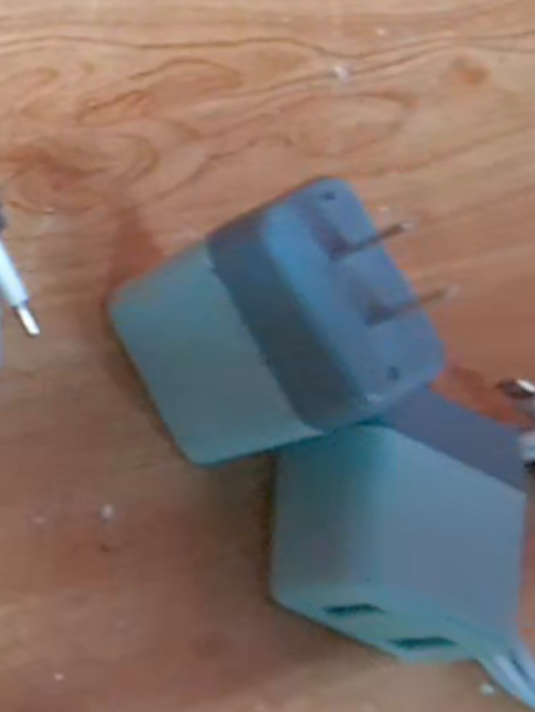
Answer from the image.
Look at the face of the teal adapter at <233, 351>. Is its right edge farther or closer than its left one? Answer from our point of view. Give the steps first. Normal (right, down, forward): x=-0.54, y=0.31, z=-0.78
Result: Closer
